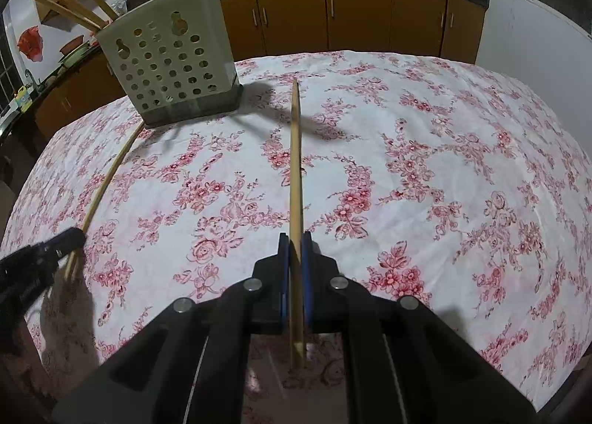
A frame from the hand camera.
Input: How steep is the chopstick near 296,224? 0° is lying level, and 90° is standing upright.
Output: 3°.
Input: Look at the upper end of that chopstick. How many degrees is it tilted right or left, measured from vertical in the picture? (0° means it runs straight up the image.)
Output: 0°.
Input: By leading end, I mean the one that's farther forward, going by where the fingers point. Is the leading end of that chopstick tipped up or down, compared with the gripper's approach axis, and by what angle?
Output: 34° up.
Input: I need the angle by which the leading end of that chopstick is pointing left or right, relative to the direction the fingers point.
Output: 0°.
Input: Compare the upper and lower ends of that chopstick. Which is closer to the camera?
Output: The lower end.
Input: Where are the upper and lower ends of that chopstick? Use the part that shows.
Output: 295,79 and 297,368
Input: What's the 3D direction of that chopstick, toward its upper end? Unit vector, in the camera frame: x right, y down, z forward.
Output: x=-0.01, y=-0.83, z=0.56
